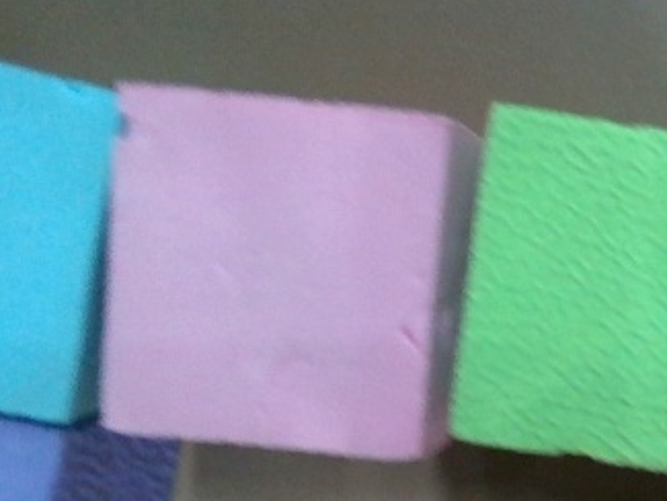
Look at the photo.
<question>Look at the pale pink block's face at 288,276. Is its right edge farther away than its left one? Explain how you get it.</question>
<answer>Normal (right, down, forward): [-0.34, -0.02, -0.94]
Result: no</answer>
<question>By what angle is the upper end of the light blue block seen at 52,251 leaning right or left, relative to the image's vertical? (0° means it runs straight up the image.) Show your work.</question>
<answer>Ends: upper 61,76; lower 44,422
Result: right by 3°</answer>
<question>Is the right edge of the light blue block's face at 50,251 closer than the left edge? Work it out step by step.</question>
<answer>Normal (right, down, forward): [-0.27, -0.01, -0.96]
Result: yes</answer>
